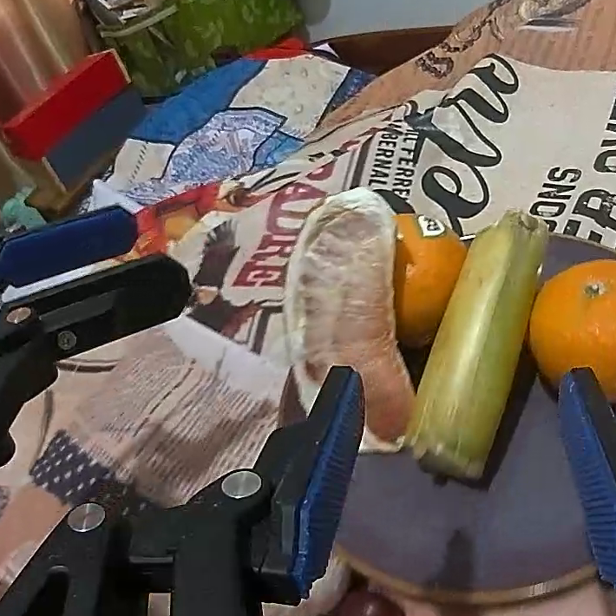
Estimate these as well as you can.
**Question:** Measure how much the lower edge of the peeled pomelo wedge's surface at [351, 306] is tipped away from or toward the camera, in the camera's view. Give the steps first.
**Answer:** Normal (right, down, forward): (-0.31, 0.08, -0.95)
Result: away from the camera by 5 degrees

